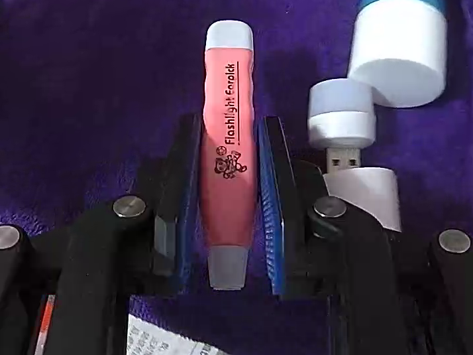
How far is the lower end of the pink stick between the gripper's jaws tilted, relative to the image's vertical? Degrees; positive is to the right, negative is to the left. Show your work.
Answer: Ends: lower 228,290; upper 229,20
Result: 0
